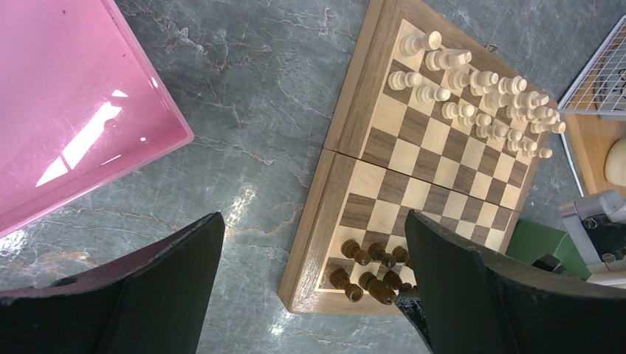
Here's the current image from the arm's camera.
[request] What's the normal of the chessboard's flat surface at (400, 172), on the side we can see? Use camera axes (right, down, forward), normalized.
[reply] x=0.44, y=0.21, z=-0.87
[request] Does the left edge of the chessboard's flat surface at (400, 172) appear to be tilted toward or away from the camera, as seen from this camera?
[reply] Toward
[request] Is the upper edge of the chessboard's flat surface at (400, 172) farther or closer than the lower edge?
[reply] Closer
